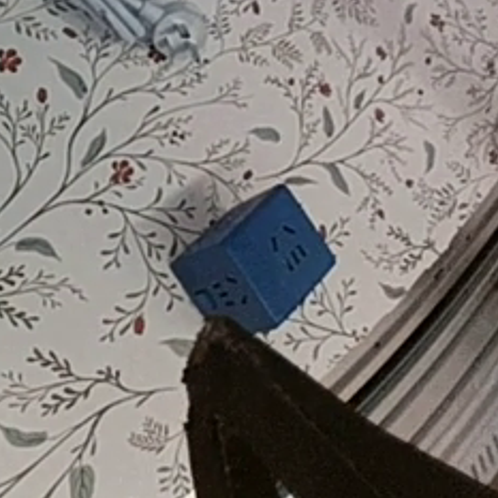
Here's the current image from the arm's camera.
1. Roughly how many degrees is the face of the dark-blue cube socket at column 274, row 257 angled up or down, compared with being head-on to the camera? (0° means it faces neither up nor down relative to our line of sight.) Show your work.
Normal (right, down, forward): [0.57, -0.21, -0.80]
Result: Up by 15 deg
